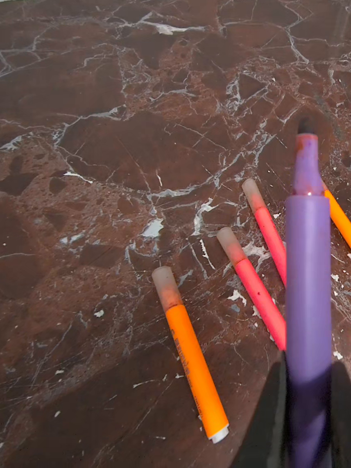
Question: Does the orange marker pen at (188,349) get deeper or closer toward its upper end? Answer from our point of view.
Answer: Deeper

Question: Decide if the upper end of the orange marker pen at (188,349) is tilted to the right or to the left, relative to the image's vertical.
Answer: Left

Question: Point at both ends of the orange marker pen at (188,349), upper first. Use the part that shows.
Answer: (158,267) and (222,439)

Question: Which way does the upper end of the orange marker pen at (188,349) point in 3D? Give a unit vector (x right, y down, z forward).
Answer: (-0.33, -0.82, 0.46)

